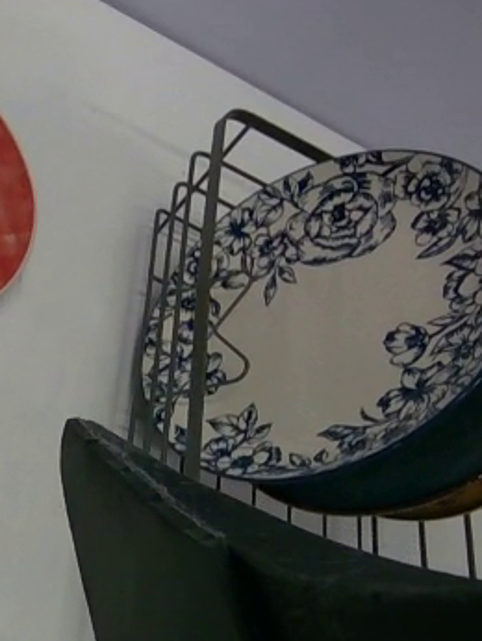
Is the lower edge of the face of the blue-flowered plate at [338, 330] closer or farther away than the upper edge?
Closer.
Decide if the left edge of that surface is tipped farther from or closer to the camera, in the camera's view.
Farther.
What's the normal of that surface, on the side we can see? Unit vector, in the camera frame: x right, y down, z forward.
x=-0.55, y=-0.48, z=-0.68
